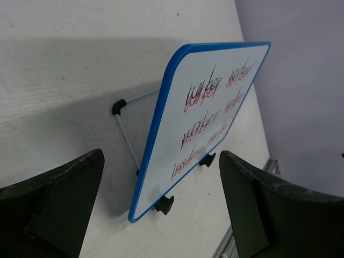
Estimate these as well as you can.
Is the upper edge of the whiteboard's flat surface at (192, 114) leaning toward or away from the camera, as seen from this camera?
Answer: toward the camera
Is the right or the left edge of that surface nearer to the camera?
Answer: the left edge
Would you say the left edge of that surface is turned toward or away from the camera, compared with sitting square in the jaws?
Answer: toward the camera
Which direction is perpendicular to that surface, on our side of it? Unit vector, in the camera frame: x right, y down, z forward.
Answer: x=0.79, y=0.49, z=-0.38
